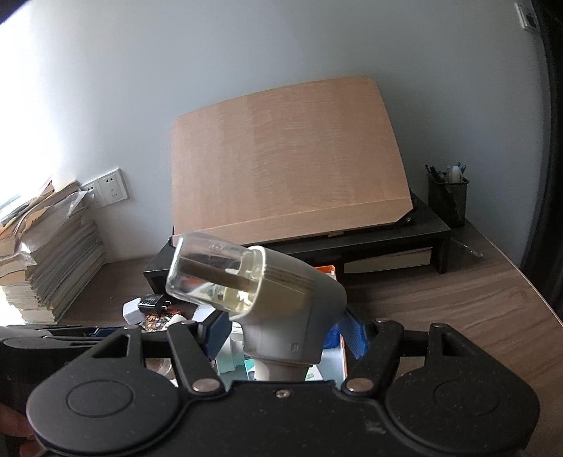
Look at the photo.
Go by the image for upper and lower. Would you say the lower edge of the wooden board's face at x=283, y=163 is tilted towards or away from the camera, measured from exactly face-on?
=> towards
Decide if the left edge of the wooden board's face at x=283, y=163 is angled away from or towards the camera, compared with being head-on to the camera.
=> away
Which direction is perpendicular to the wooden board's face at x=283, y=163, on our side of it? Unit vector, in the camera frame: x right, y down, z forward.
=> [-0.18, -0.13, -0.97]
